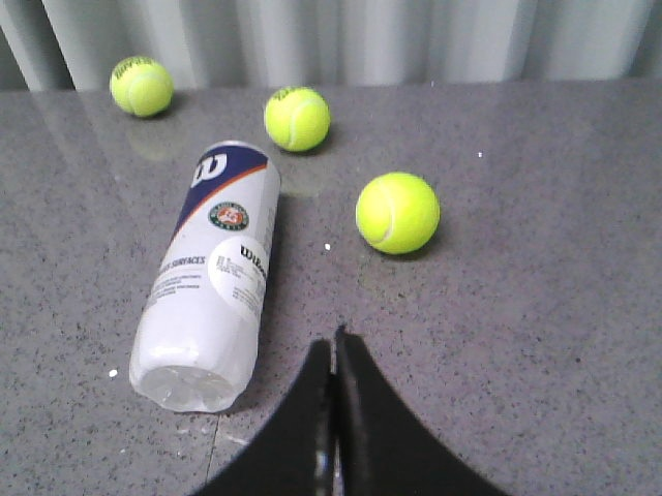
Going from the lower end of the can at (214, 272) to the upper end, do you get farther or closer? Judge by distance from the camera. Farther
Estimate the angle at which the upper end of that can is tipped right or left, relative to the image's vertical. 11° right
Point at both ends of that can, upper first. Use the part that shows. (239, 141) and (187, 412)
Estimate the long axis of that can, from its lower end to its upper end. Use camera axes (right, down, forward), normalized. [-0.01, -0.74, 0.67]
